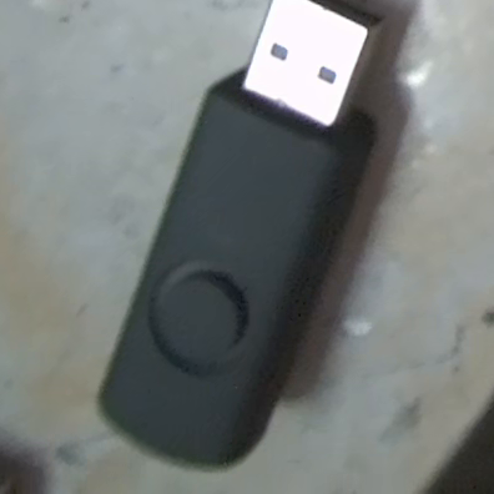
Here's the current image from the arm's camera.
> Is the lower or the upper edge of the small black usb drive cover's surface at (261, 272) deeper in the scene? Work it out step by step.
Normal (right, down, forward): x=-0.46, y=0.48, z=-0.75
Result: Lower.
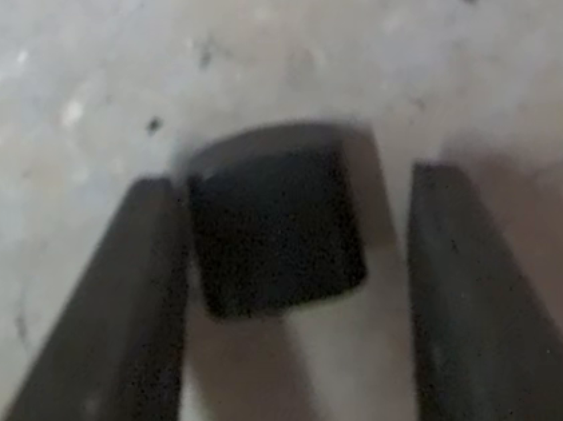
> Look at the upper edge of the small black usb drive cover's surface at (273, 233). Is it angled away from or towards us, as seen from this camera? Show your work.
Normal (right, down, forward): x=-0.04, y=0.38, z=-0.92
Result: Towards.
